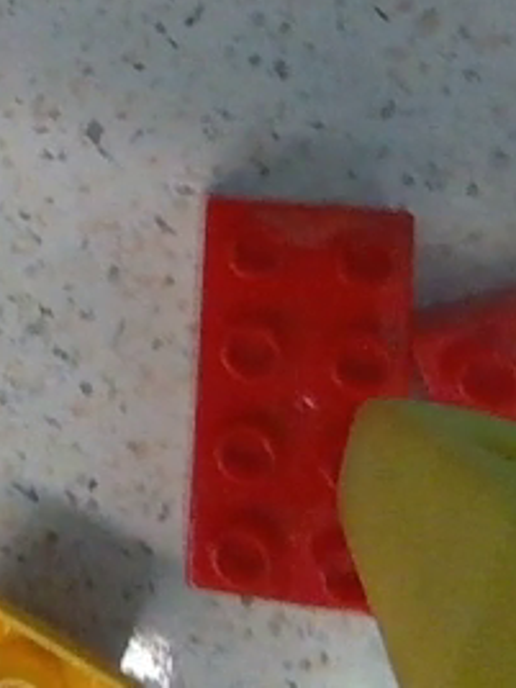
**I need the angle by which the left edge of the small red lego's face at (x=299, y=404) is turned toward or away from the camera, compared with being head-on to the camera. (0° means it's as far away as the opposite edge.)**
toward by 8 degrees

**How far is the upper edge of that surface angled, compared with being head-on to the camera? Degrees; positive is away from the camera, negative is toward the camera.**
-12

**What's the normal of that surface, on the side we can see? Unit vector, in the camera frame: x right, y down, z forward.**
[0.11, 0.16, -0.98]

